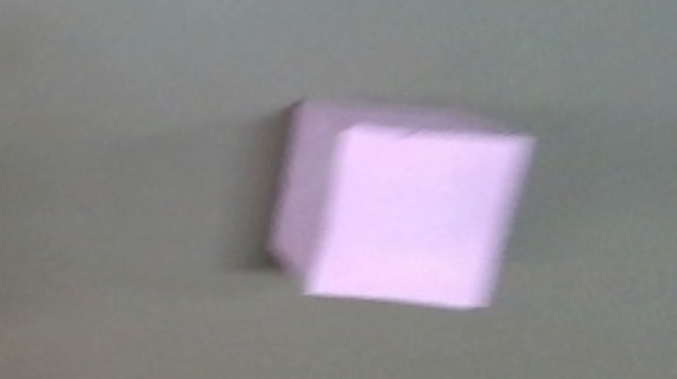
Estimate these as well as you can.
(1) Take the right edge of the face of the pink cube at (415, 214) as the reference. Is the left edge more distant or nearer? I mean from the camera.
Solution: Nearer
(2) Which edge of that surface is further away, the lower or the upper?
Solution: The lower edge
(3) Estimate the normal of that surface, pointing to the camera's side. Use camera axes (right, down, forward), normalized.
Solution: [0.30, 0.26, -0.92]
